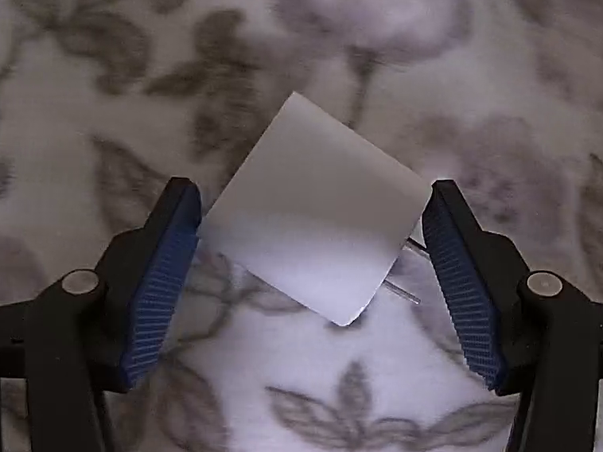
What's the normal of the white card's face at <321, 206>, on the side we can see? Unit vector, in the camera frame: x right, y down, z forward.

x=0.12, y=-0.02, z=-0.99

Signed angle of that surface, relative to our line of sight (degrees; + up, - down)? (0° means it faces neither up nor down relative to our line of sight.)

4

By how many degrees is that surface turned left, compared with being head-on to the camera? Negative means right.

-9

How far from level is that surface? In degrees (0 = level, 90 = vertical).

4 degrees

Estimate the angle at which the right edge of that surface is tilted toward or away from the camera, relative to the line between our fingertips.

away by 6 degrees

